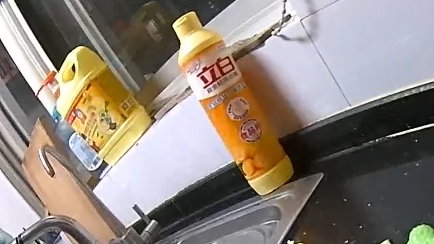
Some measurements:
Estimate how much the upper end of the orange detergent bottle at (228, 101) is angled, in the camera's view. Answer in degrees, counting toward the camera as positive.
-1
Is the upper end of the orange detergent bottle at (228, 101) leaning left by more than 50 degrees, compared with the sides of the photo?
nope
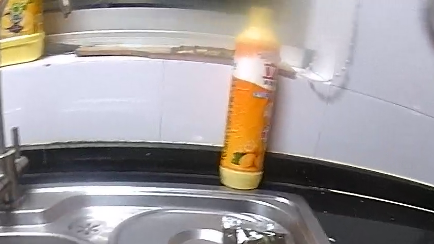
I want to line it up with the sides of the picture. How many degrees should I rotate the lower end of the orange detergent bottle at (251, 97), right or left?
turn it right by 7 degrees
